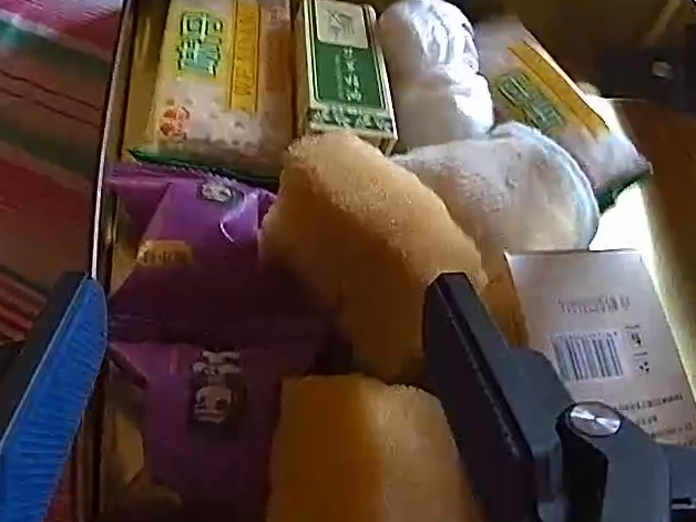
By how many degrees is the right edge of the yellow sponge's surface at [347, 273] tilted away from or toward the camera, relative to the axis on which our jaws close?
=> 51 degrees toward the camera
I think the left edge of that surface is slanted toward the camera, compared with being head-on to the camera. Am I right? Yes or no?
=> no
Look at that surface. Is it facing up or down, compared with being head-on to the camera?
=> down
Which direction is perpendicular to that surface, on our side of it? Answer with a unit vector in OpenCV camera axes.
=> (-0.69, 0.24, -0.69)
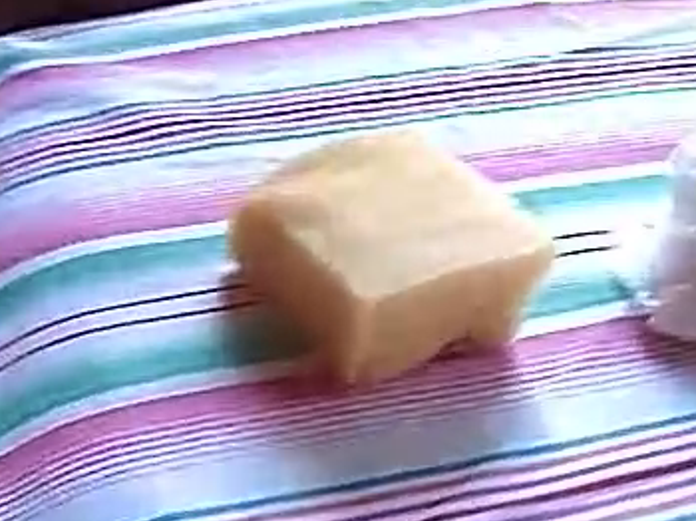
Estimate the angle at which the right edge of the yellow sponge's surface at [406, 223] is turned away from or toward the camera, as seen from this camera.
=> 5 degrees away from the camera
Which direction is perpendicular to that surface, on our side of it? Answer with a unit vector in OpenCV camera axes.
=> (0.02, -0.78, -0.63)
